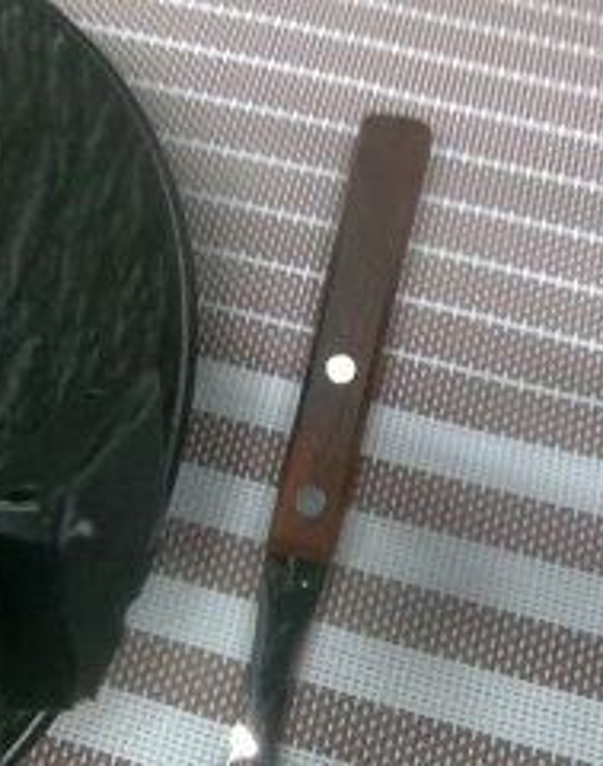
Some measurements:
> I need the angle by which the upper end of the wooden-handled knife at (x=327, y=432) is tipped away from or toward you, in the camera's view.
10 degrees away
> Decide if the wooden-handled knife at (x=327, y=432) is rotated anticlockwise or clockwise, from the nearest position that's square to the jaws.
clockwise
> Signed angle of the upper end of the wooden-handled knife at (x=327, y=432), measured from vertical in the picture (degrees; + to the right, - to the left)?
14
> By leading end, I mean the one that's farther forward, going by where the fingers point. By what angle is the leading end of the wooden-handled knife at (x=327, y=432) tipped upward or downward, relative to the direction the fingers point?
60 degrees up
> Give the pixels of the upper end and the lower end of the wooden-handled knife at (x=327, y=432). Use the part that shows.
(x=404, y=118) and (x=245, y=764)
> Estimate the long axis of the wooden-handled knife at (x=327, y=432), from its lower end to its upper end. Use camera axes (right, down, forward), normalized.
x=0.24, y=-0.95, z=0.20
